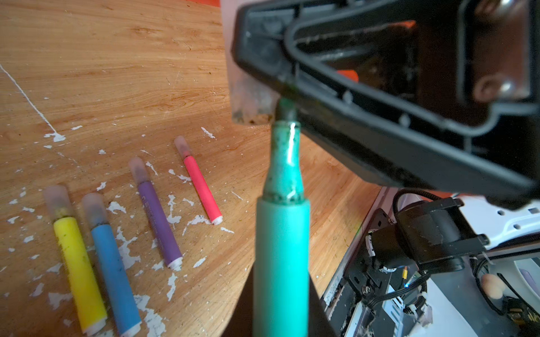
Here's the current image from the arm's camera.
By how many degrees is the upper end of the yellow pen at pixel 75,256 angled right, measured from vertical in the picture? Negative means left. -17
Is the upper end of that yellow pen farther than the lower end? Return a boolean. true
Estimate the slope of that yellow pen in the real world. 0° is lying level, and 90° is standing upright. 0°
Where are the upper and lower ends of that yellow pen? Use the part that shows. 53,185 and 98,331
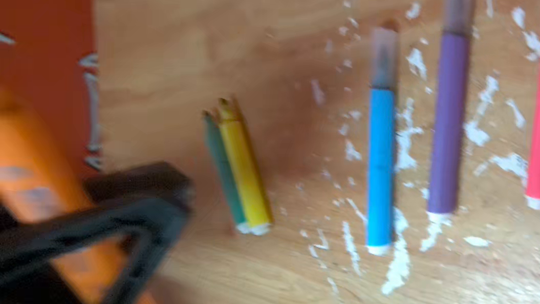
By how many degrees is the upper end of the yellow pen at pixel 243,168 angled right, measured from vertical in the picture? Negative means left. -16
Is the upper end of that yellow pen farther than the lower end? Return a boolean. true
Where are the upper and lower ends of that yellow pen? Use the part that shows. 223,98 and 263,234
